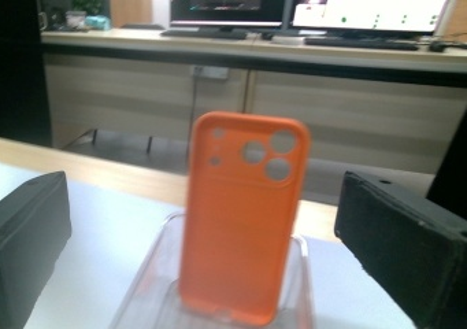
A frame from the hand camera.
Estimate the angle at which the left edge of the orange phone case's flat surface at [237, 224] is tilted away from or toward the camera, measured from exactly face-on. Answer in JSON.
{"direction": "away", "degrees": 6}
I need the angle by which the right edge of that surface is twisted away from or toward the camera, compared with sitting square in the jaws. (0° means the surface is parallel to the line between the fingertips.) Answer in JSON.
{"direction": "toward", "degrees": 16}
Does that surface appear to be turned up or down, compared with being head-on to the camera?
down
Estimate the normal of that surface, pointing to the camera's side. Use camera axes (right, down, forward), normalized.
(-0.09, 0.20, -0.98)
